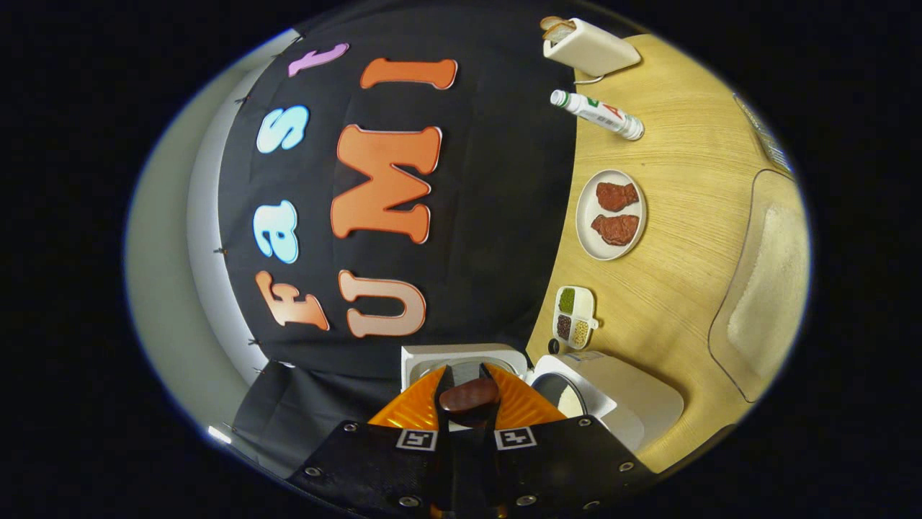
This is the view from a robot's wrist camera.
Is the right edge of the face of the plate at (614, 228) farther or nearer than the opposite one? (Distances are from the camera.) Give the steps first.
Normal (right, down, forward): x=-1.00, y=-0.04, z=-0.07
Result: Nearer.
